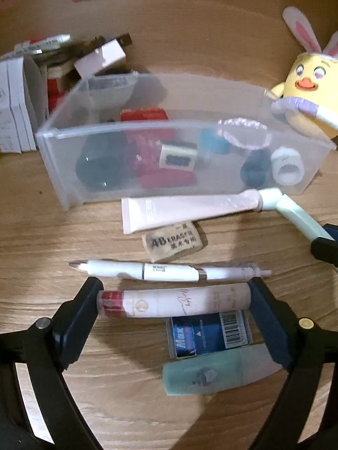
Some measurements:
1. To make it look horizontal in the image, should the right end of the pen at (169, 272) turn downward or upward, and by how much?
Turn it 2 deg upward.
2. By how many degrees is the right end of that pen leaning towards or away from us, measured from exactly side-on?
3 deg away from us.
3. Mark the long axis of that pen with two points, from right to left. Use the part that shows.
(271, 272) and (69, 265)
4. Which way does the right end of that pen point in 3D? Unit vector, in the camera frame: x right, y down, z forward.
(1.00, 0.05, 0.03)
